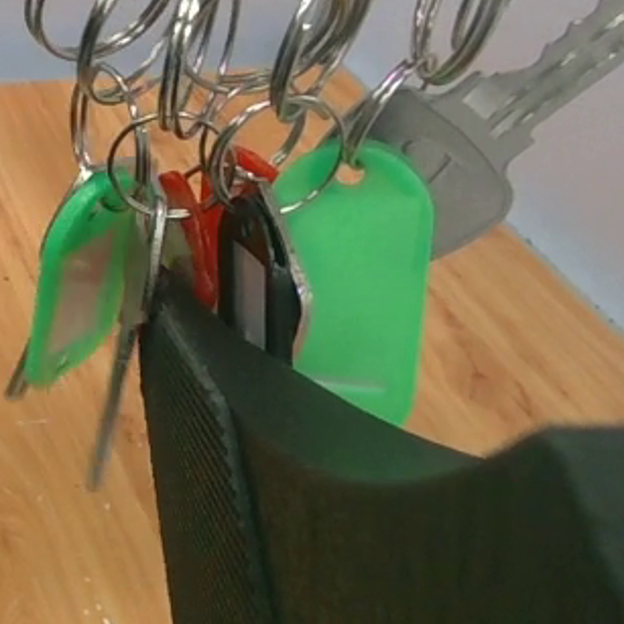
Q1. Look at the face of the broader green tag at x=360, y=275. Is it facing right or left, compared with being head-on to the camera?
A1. right

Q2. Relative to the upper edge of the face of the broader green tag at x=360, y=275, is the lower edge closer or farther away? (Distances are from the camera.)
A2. farther away

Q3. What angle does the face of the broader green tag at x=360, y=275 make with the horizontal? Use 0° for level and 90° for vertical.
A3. 69 degrees

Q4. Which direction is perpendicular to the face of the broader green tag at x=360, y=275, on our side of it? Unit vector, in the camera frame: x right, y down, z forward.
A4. [0.25, 0.43, -0.87]

